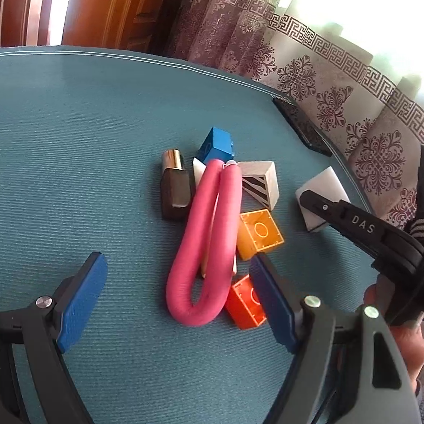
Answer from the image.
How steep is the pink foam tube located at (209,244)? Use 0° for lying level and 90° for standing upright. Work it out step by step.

Ends: upper (223,160); lower (191,326)
Axis, lower to upper (right, down, forward): [0.17, -0.92, 0.37]
Up: [0.42, -0.54, -0.73]
Result: 17 deg

